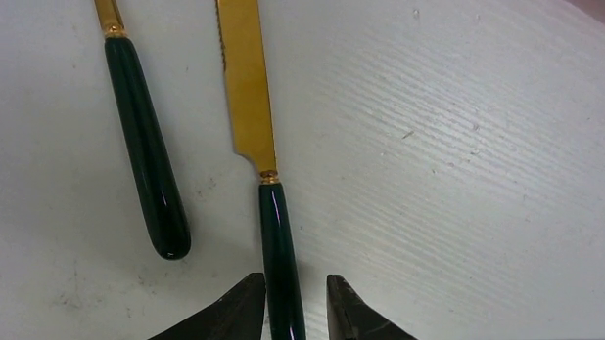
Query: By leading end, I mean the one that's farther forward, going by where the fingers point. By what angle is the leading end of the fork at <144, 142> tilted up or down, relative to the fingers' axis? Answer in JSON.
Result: {"direction": "up", "degrees": 51}
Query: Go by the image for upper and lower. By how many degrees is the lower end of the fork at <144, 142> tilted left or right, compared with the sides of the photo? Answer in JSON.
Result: {"direction": "right", "degrees": 15}
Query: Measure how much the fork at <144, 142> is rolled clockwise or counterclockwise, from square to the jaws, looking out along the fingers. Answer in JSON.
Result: {"direction": "counterclockwise", "degrees": 12}
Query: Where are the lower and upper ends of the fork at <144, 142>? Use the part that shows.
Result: <175, 260> and <106, 0>
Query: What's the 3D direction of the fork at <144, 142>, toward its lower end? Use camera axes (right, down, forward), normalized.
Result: [0.18, 0.98, 0.03]
